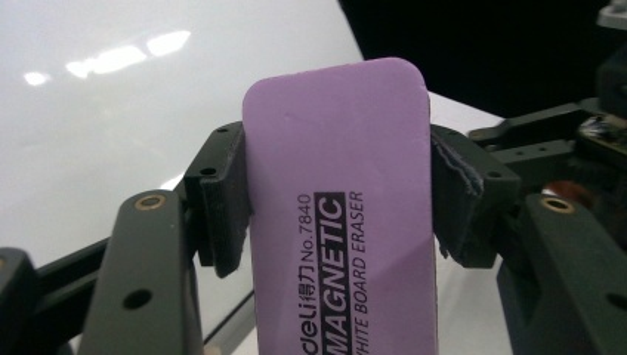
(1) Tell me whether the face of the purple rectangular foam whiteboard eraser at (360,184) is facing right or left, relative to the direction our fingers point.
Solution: left
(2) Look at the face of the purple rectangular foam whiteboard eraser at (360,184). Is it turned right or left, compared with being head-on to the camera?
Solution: left
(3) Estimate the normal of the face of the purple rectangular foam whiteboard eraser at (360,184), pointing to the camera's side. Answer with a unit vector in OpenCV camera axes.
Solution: x=-0.28, y=0.09, z=-0.96
